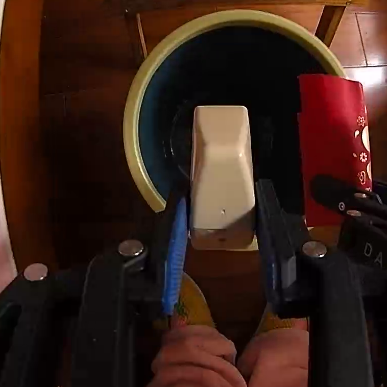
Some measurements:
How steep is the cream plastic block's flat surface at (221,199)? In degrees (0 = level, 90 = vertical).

8°

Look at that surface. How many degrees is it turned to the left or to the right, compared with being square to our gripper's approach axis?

left by 1°

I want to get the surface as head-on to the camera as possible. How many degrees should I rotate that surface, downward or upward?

turn it up by 3°

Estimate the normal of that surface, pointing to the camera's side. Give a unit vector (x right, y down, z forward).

(-0.07, 0.03, -1.00)

